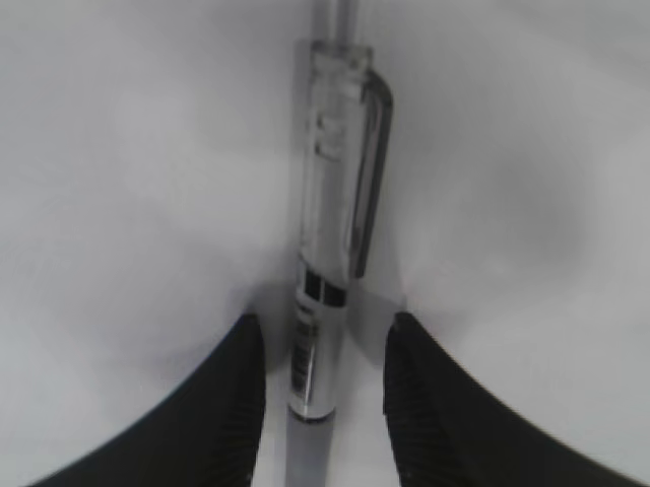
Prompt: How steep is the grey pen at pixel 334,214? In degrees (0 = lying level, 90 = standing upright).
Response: 5°.

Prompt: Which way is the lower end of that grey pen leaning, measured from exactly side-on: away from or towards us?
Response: Away.

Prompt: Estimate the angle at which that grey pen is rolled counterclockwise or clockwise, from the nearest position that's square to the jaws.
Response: CW by 6°.

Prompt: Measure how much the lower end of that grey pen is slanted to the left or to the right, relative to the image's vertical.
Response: Left by 7°.

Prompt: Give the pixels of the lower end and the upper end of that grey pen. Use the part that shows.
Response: 310,423 and 360,1

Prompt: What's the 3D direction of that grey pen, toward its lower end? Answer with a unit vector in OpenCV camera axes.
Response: [-0.10, 0.91, 0.39]

